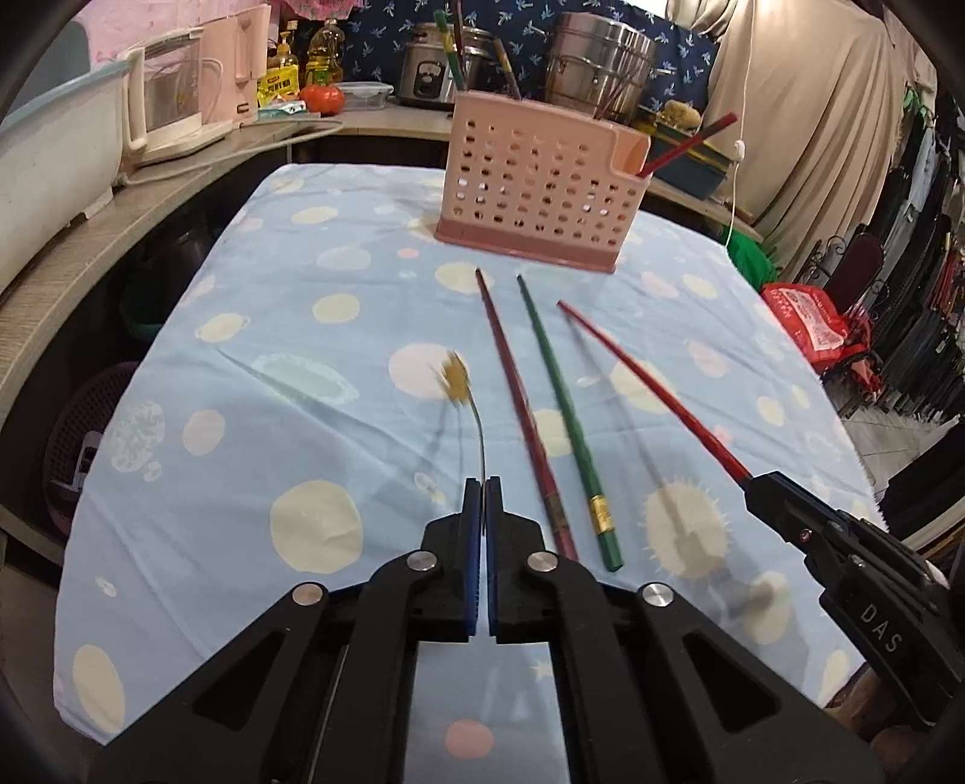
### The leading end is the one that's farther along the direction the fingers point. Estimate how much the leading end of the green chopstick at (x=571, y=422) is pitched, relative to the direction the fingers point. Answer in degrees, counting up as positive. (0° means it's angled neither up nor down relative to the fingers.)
35

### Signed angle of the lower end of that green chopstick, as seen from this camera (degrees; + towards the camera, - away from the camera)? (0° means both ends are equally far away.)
38

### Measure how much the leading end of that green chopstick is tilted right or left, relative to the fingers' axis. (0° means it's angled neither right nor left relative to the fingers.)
Left by 10 degrees.

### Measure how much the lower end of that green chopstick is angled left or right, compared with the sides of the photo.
Right by 18 degrees.

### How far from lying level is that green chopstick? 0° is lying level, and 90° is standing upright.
1 degree.

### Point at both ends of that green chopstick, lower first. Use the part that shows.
(x=616, y=570) and (x=518, y=275)

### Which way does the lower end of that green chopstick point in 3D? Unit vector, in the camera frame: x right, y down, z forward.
[0.14, 0.77, -0.63]

